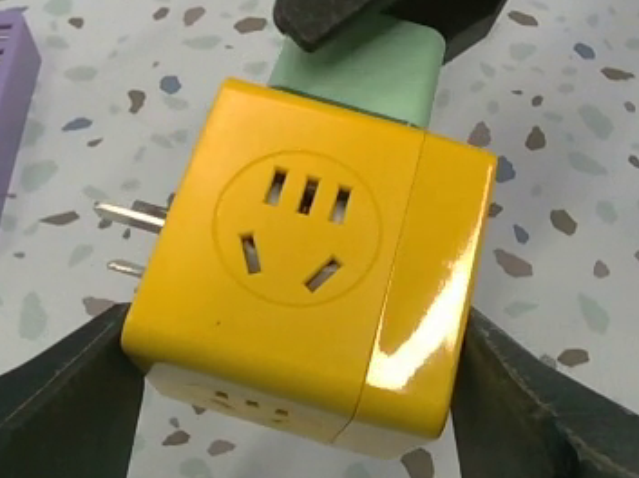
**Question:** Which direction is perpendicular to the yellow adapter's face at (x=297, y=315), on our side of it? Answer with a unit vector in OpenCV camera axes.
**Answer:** x=0.03, y=-0.41, z=-0.91

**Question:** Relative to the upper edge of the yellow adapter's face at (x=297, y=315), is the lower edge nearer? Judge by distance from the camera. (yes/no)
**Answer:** Yes

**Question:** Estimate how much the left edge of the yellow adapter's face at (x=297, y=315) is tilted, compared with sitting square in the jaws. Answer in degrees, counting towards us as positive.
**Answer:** 2

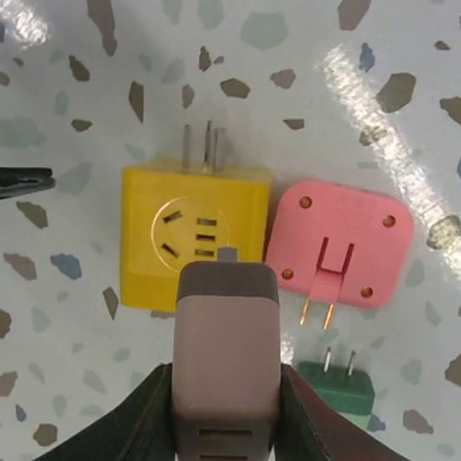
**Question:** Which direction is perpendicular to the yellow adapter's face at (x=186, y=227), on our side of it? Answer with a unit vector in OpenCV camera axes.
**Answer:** x=-0.09, y=0.19, z=-0.98

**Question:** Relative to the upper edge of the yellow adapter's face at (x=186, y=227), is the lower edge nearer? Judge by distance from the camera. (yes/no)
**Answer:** No

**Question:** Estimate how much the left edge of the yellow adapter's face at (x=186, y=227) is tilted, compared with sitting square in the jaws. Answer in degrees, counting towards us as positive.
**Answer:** -5

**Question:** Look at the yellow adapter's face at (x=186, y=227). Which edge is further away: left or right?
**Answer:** The left edge

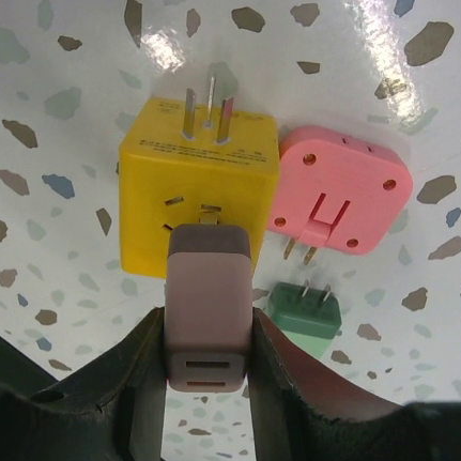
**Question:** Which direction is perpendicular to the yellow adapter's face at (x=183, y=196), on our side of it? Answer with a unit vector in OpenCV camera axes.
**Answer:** x=-0.04, y=0.55, z=-0.83

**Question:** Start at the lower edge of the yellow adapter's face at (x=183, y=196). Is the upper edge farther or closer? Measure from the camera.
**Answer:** Closer

